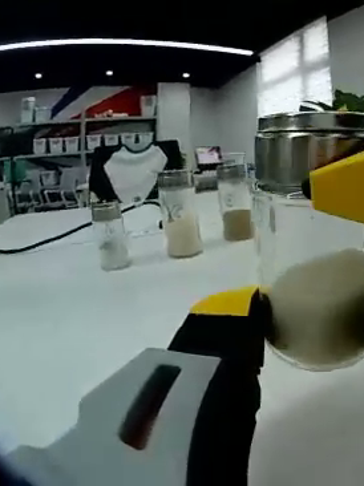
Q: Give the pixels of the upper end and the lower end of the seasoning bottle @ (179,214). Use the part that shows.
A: (174,170) and (187,257)
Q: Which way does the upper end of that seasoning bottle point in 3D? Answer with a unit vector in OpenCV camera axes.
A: x=-0.16, y=-0.95, z=-0.27
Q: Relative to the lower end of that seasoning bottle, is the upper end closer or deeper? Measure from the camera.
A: Closer
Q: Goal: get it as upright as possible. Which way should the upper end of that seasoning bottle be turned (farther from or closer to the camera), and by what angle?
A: 0 deg
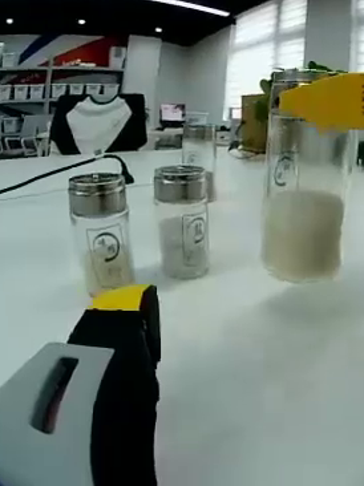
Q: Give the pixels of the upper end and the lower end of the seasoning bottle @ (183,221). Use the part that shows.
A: (184,165) and (185,278)
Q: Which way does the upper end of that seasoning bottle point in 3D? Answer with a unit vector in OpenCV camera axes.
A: x=-0.01, y=-0.94, z=-0.35
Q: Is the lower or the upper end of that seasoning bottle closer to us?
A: The upper end
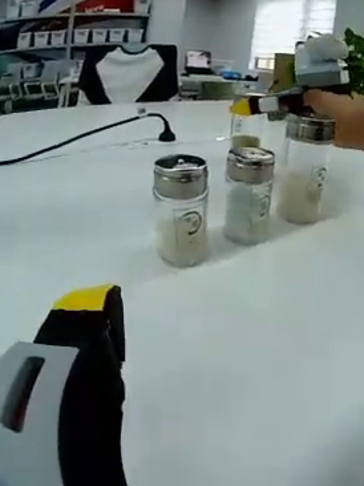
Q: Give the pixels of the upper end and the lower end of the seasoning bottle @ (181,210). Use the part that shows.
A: (184,155) and (181,266)
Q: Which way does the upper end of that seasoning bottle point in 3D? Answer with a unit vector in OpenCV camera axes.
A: x=0.02, y=-0.86, z=-0.50
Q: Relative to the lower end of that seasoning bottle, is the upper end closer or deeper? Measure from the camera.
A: Closer
